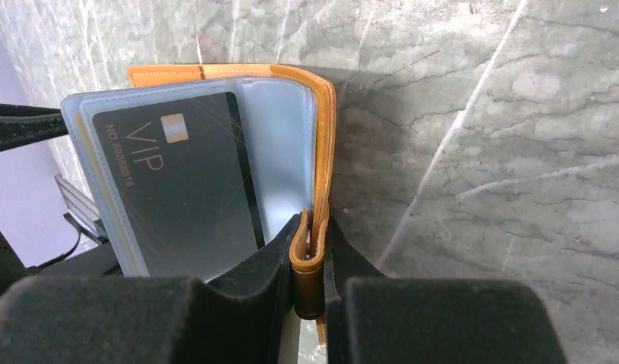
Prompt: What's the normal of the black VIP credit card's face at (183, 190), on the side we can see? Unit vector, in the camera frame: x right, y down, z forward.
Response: x=0.48, y=0.27, z=-0.84

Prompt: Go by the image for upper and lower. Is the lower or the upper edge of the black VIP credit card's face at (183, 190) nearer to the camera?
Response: the upper edge

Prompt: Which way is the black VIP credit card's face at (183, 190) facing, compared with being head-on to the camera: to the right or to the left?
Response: to the right

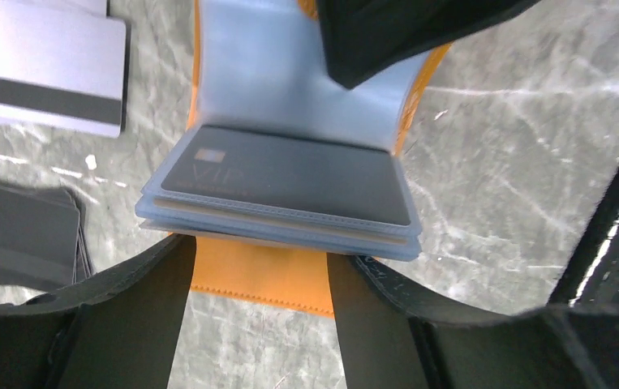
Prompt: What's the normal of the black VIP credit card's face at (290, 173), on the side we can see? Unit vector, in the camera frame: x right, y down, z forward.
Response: x=0.15, y=-0.80, z=-0.58

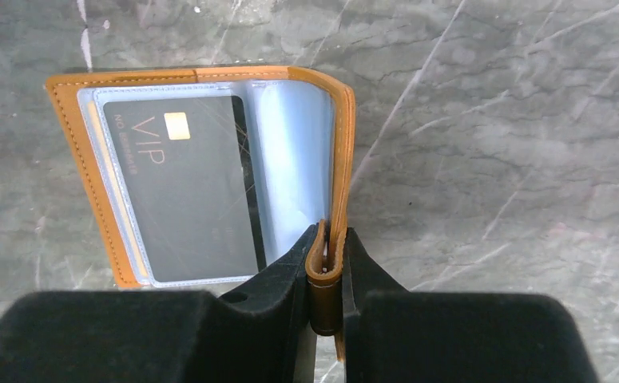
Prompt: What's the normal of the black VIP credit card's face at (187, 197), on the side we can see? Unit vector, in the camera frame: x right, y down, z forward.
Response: x=-0.04, y=0.37, z=-0.93

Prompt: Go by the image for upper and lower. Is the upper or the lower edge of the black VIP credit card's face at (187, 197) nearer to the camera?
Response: the upper edge

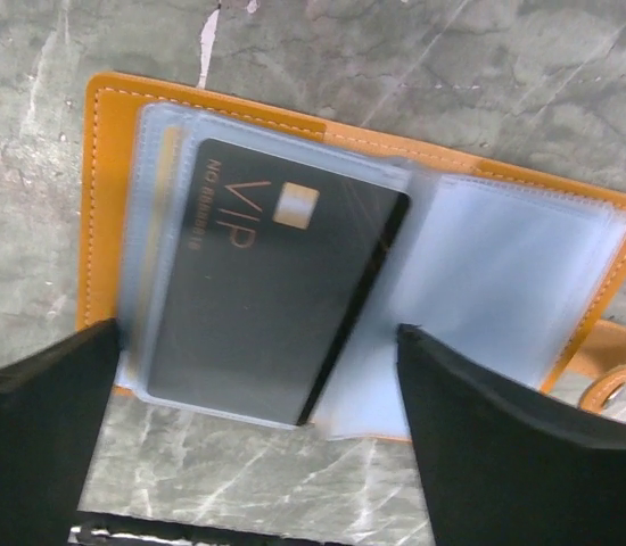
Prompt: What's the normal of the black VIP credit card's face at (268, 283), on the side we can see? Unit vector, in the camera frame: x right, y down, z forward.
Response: x=0.08, y=0.48, z=-0.87

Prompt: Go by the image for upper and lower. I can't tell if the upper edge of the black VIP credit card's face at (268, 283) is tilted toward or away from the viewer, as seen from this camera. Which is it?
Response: toward the viewer

